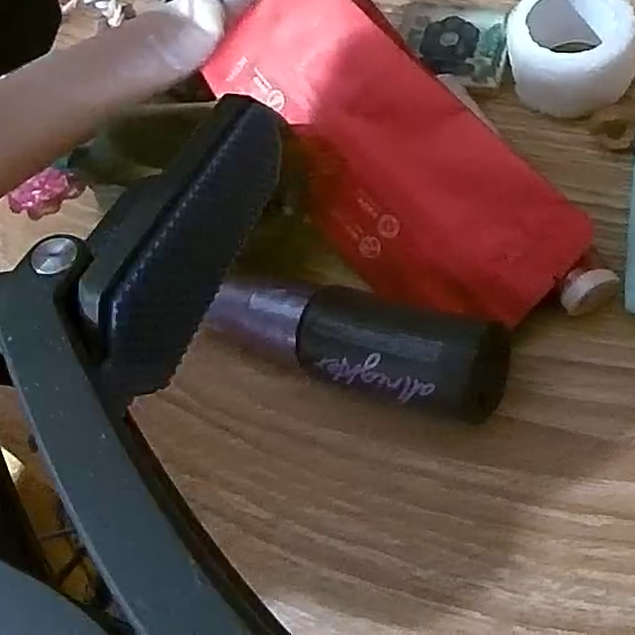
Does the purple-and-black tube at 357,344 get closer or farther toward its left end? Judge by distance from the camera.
farther

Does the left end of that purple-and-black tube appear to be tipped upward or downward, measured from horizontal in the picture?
up

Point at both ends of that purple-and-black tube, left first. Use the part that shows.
211,296 and 508,377

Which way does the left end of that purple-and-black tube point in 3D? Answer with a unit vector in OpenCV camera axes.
x=-0.83, y=-0.22, z=0.50

